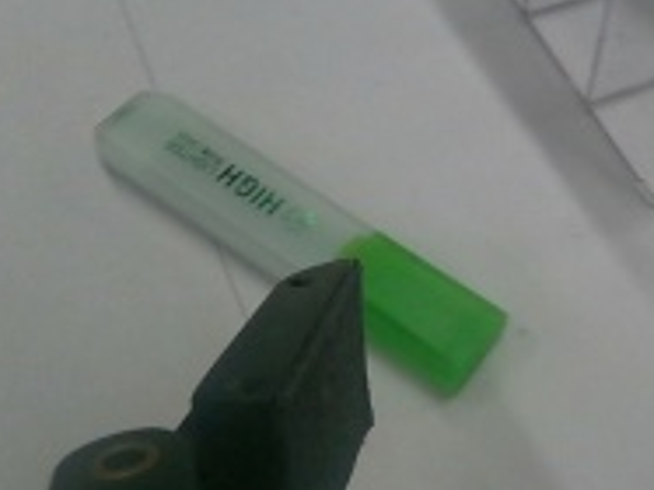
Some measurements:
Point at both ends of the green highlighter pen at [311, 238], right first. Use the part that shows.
[491, 347] and [109, 114]
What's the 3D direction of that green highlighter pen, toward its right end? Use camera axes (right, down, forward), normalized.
[0.77, 0.48, -0.43]
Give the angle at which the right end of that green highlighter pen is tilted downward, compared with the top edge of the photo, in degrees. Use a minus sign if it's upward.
31
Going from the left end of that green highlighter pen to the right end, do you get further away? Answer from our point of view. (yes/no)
no
